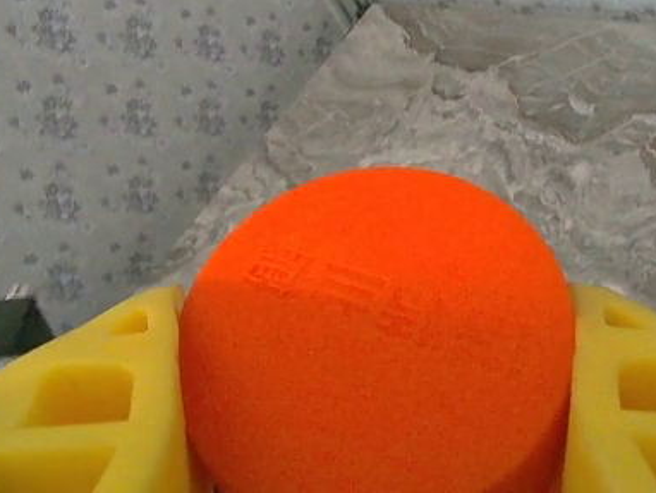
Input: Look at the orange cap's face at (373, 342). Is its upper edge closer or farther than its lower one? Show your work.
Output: Normal (right, down, forward): x=-0.10, y=-0.56, z=-0.83
Result: farther
